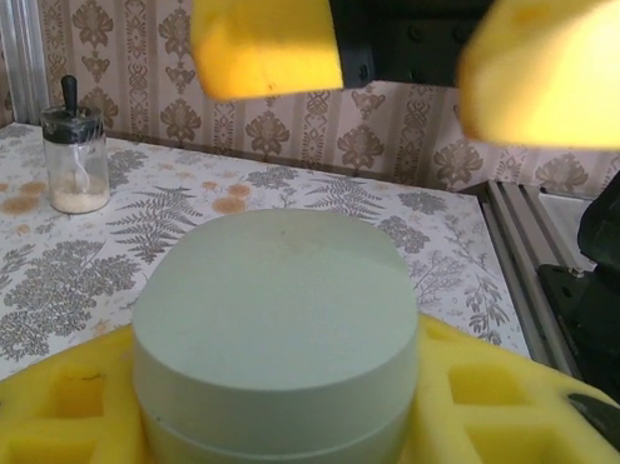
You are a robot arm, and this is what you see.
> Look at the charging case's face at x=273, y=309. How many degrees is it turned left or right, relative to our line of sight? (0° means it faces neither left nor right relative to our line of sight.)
right by 1°
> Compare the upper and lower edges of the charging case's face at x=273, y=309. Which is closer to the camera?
the lower edge
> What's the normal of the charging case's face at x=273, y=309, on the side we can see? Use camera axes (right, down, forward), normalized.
(0.05, -0.86, -0.51)
